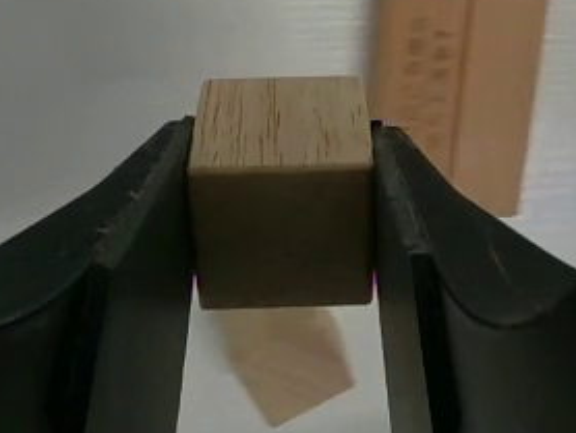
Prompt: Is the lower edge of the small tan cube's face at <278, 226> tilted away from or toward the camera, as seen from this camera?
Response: away from the camera

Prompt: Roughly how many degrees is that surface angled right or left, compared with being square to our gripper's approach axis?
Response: left by 2 deg

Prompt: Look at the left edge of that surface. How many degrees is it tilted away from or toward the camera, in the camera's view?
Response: away from the camera by 5 deg

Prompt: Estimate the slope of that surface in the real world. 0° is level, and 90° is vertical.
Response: 15 deg

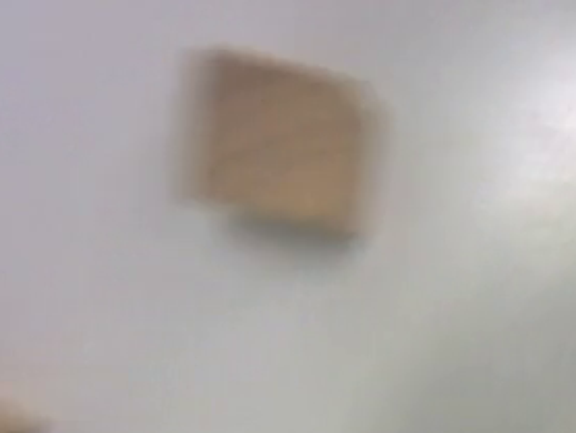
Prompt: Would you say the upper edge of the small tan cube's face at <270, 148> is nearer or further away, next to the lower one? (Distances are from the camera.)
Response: further away

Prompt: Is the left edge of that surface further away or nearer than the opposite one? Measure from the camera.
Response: further away

